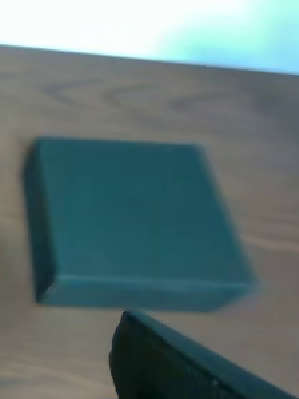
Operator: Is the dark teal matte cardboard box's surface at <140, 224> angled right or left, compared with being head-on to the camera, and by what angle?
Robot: 29 degrees right
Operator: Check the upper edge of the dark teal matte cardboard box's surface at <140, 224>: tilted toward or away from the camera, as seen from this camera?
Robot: Away from the camera
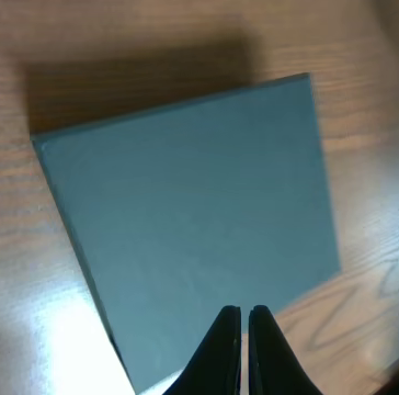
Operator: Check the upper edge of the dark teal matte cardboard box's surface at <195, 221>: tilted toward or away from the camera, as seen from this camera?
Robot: Toward the camera
